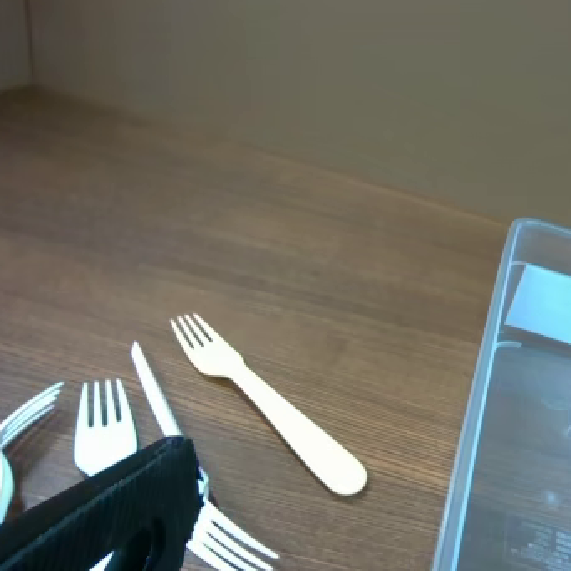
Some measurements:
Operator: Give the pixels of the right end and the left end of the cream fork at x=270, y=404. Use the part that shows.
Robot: x=362, y=488 and x=175, y=317
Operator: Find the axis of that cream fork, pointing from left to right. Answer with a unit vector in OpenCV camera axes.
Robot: (0.61, 0.48, -0.63)
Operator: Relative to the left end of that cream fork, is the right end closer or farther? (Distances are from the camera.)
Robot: Closer.
